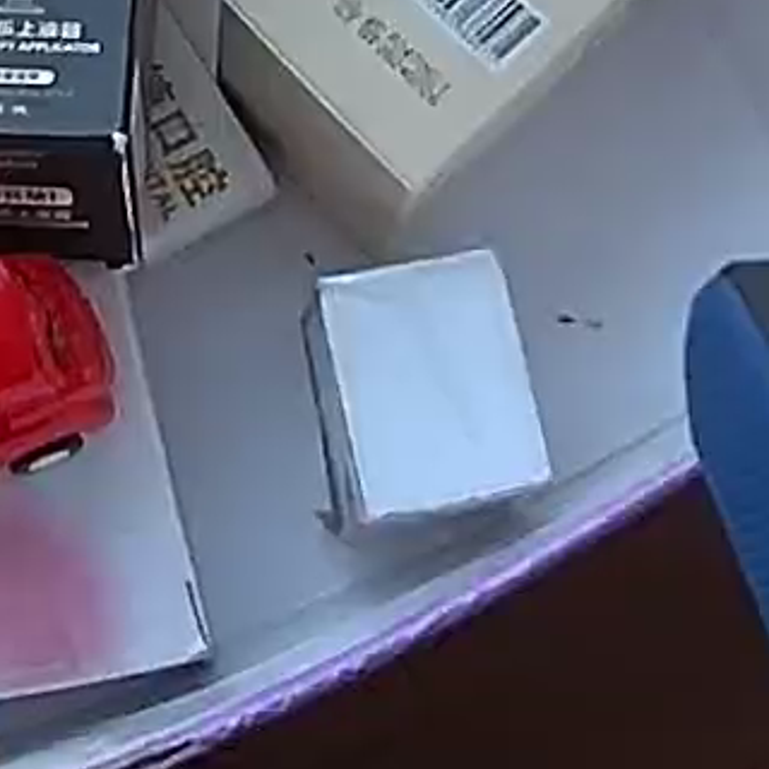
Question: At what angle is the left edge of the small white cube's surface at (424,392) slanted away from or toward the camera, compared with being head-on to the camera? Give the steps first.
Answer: Normal (right, down, forward): x=0.12, y=-0.16, z=-0.98
Result: 8 degrees toward.

